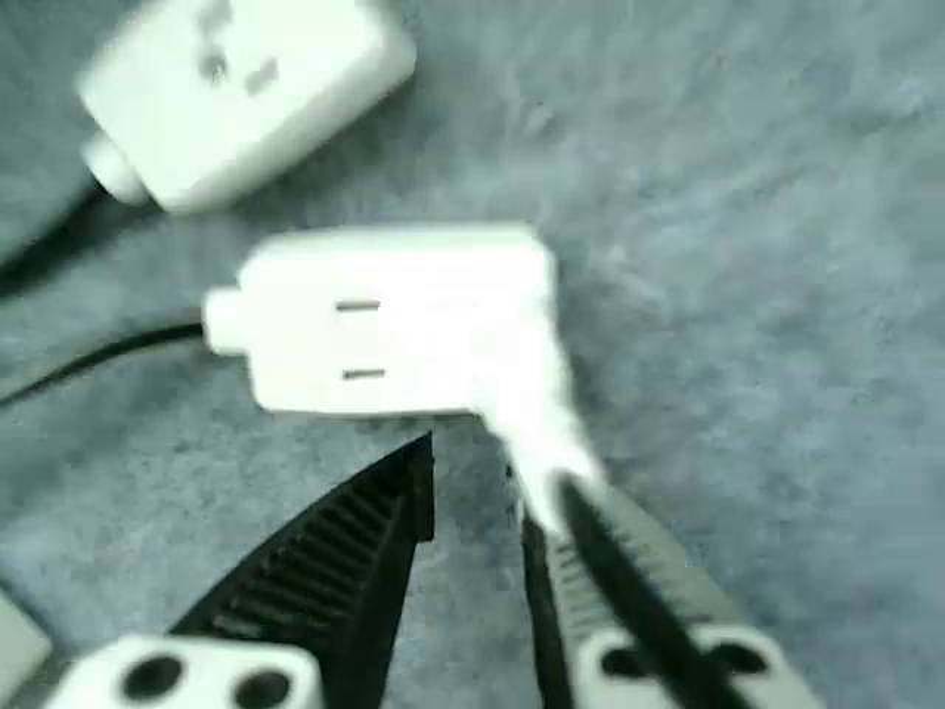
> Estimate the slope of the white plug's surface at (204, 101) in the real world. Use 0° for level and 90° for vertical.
2°
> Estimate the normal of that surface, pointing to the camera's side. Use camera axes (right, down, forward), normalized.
x=-0.06, y=0.37, z=-0.93
